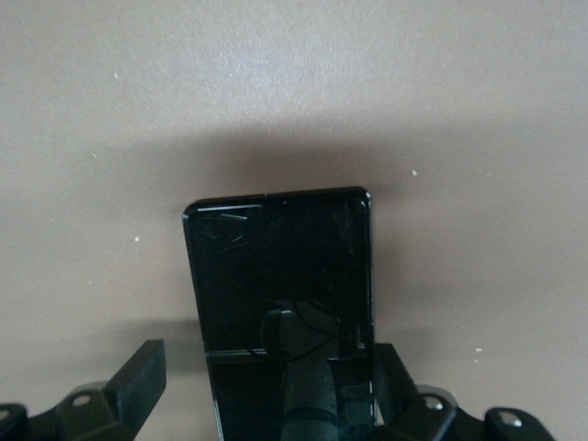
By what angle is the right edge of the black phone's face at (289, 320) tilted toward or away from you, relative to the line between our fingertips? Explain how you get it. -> Normal (right, down, forward): [-0.02, 0.23, -0.97]
Line between the fingertips: [1.00, -0.01, 0.00]
Result: 1 degree toward
